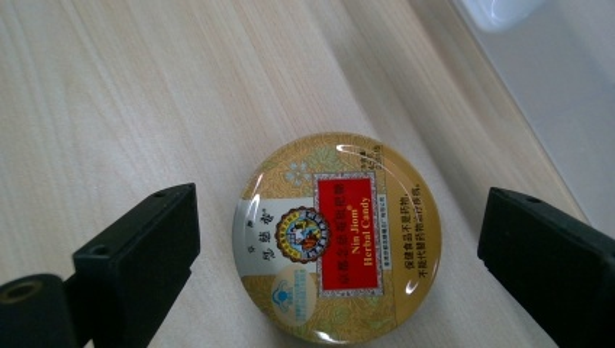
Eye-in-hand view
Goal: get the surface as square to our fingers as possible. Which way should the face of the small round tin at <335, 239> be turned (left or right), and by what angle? Turn it 2 degrees left
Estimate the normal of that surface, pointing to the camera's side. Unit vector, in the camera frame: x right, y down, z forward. (0.03, -0.16, -0.99)
